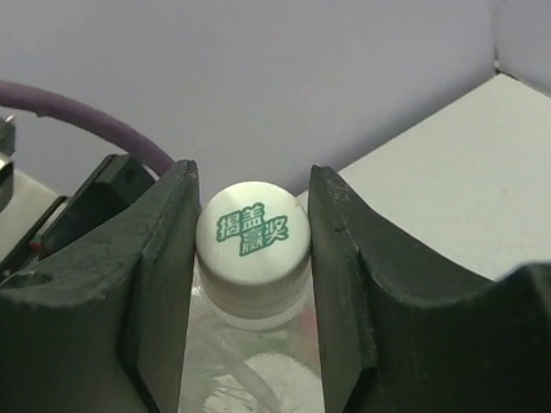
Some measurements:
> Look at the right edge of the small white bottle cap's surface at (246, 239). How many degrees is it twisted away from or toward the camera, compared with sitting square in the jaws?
toward the camera by 7 degrees
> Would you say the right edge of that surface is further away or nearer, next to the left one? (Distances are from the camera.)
nearer
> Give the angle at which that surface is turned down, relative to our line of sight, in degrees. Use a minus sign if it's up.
-19
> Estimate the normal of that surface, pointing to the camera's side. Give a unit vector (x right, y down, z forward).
(-0.09, -0.37, -0.92)
